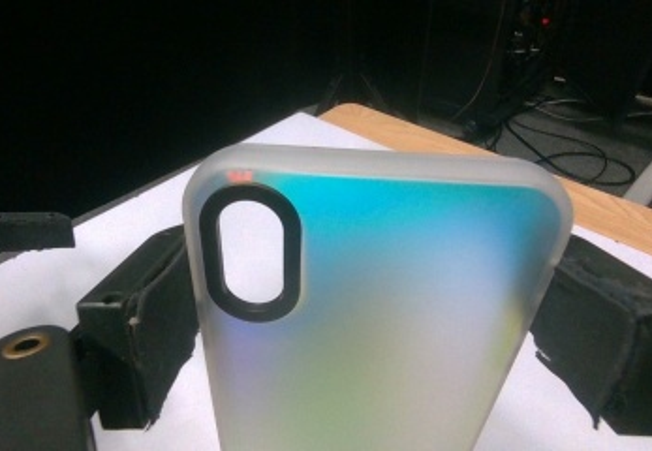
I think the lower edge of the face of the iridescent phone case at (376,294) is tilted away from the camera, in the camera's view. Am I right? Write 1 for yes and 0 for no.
1
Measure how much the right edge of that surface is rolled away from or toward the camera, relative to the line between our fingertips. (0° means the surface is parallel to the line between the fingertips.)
1° toward the camera.
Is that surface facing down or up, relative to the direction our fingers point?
Down.
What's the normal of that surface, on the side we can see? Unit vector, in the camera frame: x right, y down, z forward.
(0.01, 0.46, -0.89)
